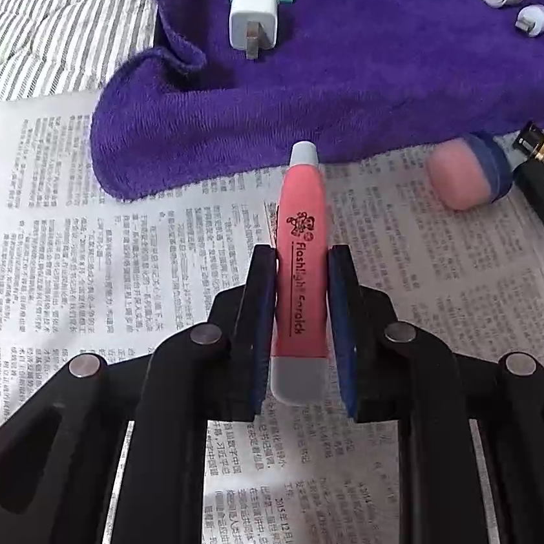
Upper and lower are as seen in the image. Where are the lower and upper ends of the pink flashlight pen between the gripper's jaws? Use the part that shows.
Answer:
<301, 405> and <301, 141>
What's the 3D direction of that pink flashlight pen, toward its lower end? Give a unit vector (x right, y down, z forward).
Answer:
[-0.03, 0.97, -0.23]
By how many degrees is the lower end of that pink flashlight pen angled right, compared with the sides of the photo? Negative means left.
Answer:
0
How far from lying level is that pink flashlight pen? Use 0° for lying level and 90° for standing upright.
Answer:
6 degrees
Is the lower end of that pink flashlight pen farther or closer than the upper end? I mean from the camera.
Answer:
closer
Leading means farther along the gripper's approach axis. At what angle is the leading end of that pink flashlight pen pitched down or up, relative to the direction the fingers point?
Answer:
45 degrees up
